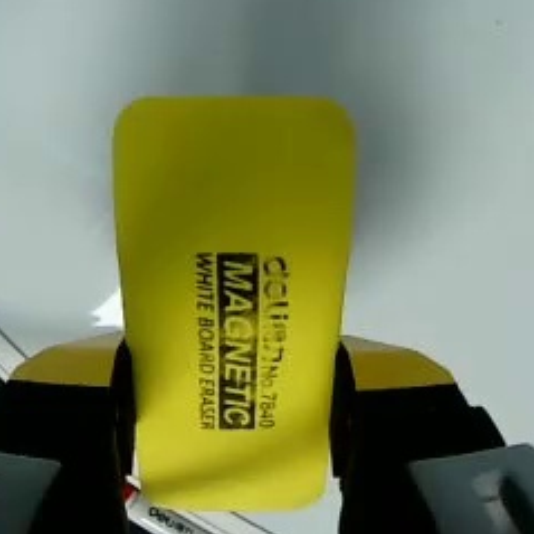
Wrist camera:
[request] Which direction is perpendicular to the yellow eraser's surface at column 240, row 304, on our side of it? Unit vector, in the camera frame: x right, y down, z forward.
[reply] [0.06, 0.31, -0.95]
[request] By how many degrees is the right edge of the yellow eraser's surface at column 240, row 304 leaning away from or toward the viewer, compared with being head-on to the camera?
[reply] 0°.
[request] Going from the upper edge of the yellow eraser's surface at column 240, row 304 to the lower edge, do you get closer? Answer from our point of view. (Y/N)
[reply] N
